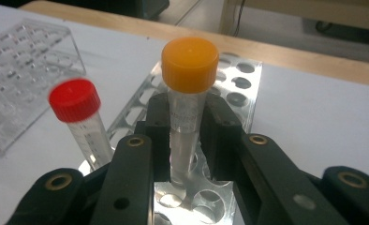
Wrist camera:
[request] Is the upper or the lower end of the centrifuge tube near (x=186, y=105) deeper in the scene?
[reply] Lower.
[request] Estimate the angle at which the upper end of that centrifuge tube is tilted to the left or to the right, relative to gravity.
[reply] Left by 1 deg.
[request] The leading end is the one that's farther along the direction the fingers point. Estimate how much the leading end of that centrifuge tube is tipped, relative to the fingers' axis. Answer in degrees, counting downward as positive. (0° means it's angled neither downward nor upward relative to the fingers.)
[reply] 55
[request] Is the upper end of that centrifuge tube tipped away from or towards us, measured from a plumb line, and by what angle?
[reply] Towards by 4 deg.
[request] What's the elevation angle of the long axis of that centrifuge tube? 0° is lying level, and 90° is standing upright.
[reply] 86 deg.
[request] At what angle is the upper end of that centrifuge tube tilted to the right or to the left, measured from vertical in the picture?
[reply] Right by 4 deg.
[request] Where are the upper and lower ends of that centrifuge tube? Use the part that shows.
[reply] (x=191, y=37) and (x=181, y=172)
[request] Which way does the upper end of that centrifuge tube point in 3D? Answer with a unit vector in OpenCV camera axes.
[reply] x=0.04, y=-0.60, z=-0.80
